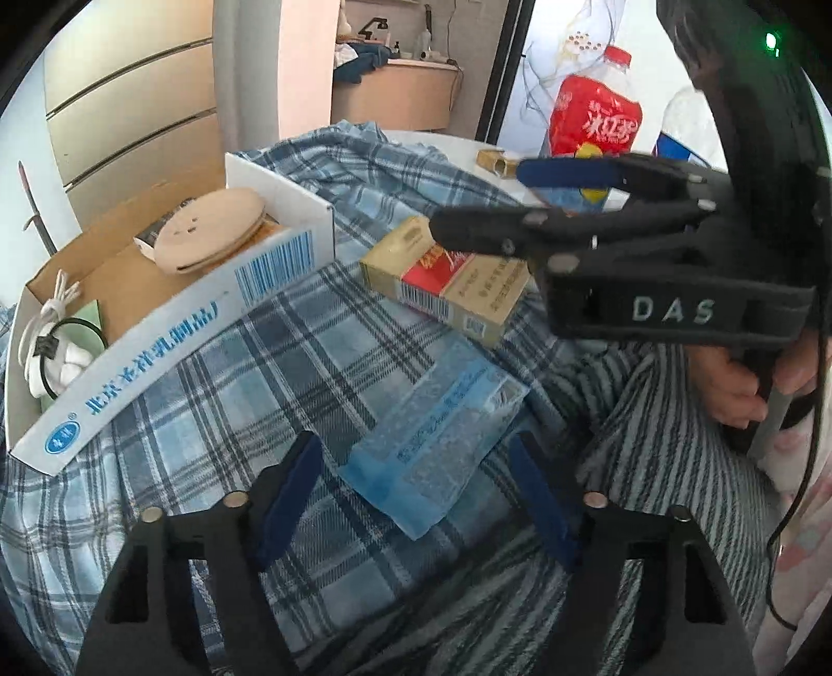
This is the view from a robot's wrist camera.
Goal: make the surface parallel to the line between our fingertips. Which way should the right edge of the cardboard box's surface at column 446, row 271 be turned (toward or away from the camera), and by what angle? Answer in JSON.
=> {"turn": "away", "degrees": 4}
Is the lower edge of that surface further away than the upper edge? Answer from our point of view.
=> No.
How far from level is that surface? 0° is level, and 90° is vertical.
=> 11°.
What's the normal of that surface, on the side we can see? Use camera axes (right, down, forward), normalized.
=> [-0.05, -0.58, -0.82]
